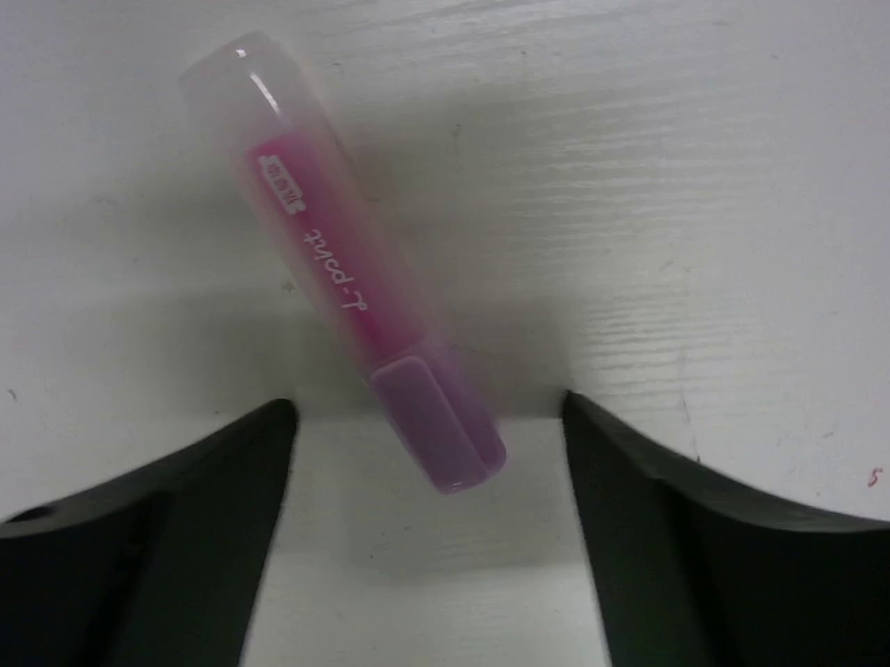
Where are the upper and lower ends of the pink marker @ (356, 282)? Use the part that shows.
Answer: (216, 50) and (478, 483)
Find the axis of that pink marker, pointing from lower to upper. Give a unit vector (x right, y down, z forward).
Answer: x=-0.48, y=-0.84, z=-0.25
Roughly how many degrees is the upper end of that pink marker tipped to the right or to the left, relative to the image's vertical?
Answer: To the left by 31 degrees.
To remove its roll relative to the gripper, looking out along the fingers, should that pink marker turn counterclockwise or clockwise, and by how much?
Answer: Turn it clockwise by 32 degrees.
